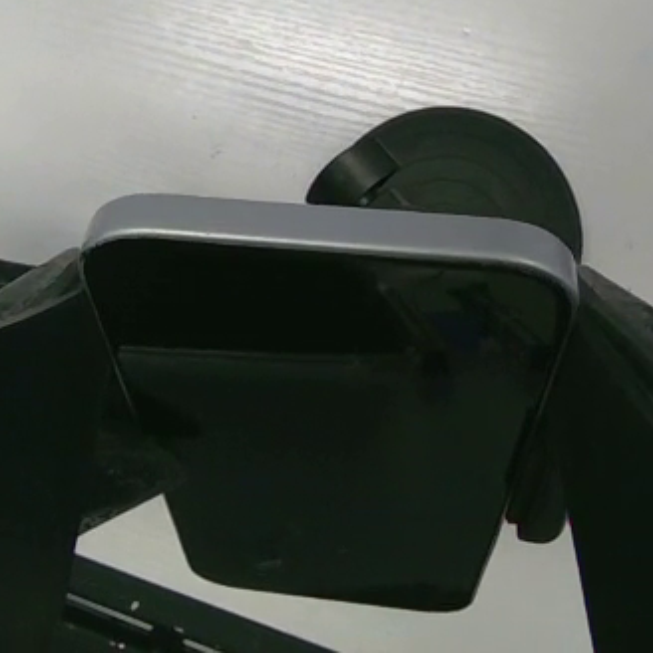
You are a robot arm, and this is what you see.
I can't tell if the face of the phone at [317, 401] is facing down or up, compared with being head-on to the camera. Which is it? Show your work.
Normal (right, down, forward): x=-0.11, y=0.78, z=-0.61
Result: down
